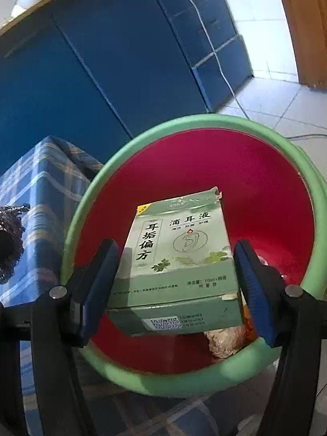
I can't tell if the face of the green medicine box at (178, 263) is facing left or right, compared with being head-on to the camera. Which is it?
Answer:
left
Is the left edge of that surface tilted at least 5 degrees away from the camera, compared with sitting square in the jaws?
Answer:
yes
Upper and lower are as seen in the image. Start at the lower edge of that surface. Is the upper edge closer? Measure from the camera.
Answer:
no
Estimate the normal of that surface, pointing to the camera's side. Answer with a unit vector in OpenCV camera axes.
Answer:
x=-0.28, y=-0.79, z=-0.55
